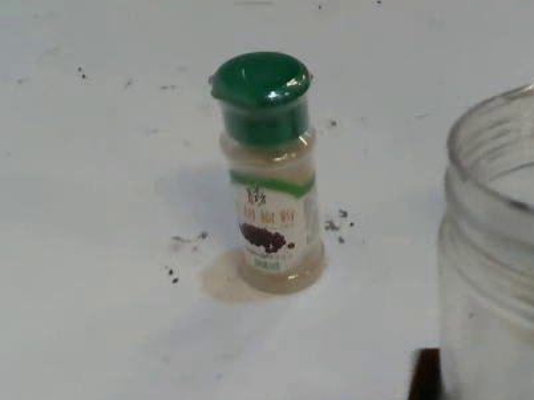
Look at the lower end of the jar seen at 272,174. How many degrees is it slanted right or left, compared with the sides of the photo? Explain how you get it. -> Ends: lower 286,292; upper 258,52
Result: 7° right.
